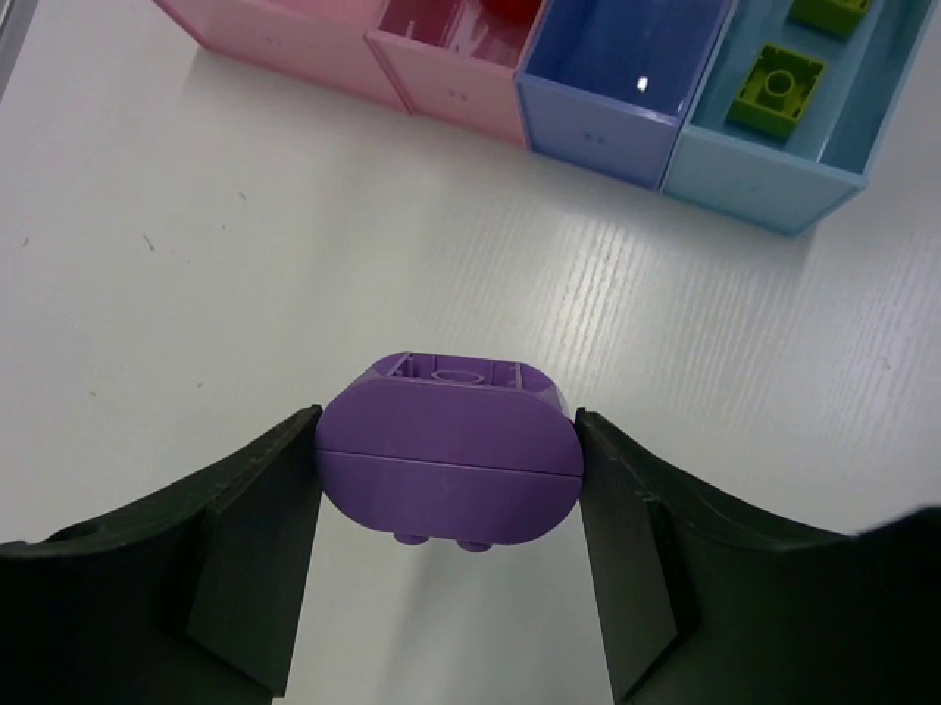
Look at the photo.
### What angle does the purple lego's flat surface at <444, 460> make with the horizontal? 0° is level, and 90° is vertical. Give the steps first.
Normal (right, down, forward): [-0.06, 0.20, -0.98]
Up: [-0.19, -0.09, -0.98]
Result: 19°

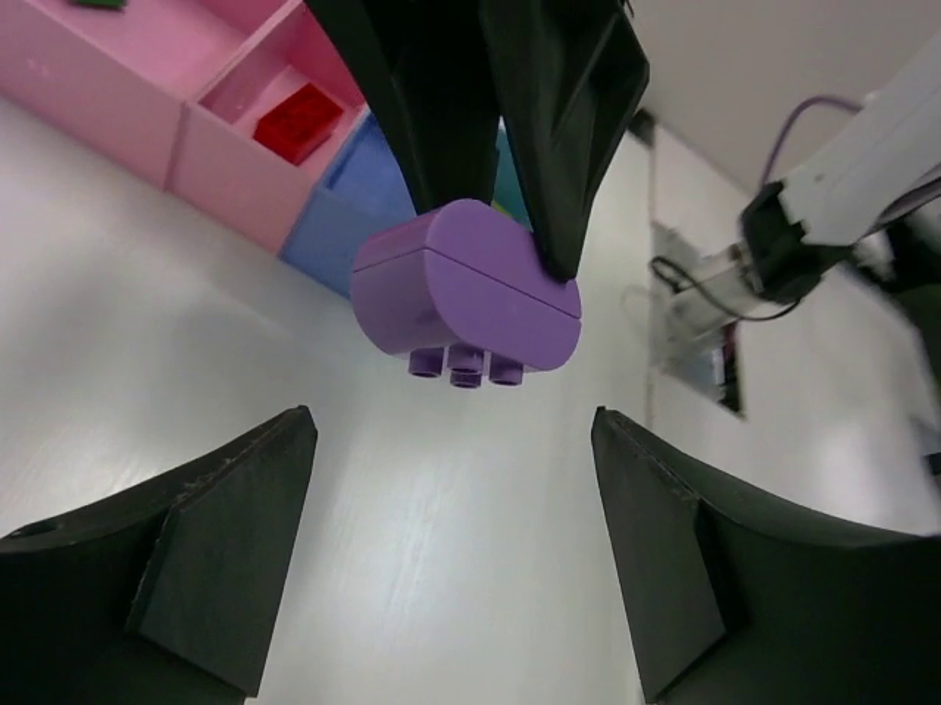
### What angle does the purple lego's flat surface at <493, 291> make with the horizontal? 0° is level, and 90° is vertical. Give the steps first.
Normal (right, down, forward): [0.68, -0.11, -0.72]
Up: [0.52, -0.41, -0.75]
Result: 20°

